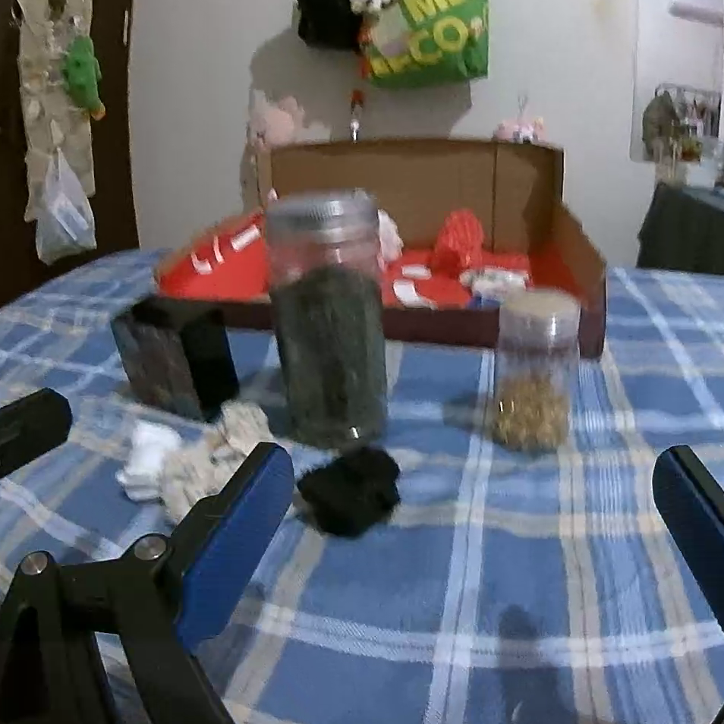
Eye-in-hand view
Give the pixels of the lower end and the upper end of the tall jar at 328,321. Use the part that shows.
342,448 and 322,193
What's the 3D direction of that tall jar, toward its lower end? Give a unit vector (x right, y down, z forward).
x=0.05, y=0.88, z=0.47
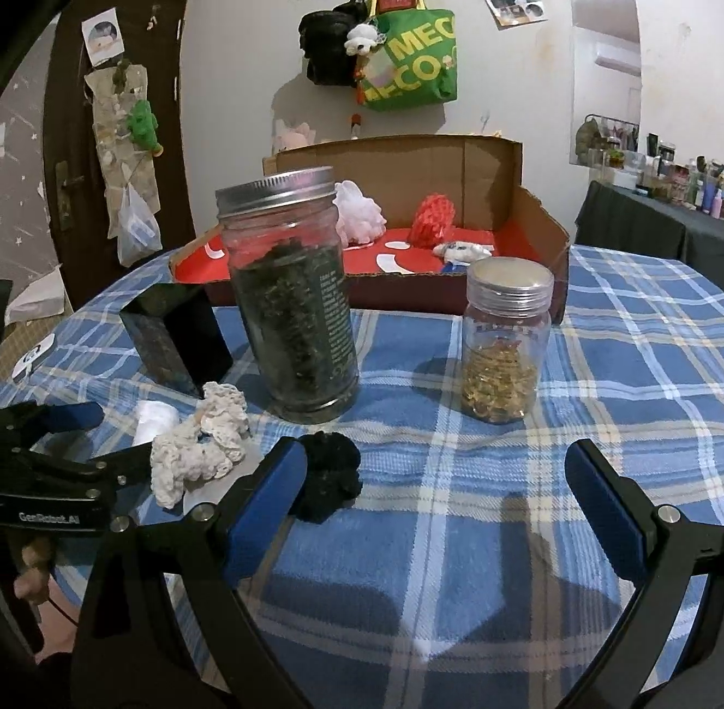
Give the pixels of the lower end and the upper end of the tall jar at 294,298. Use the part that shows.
323,421 and 277,174
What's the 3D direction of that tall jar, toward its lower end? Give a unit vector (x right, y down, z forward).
x=0.11, y=0.82, z=0.56
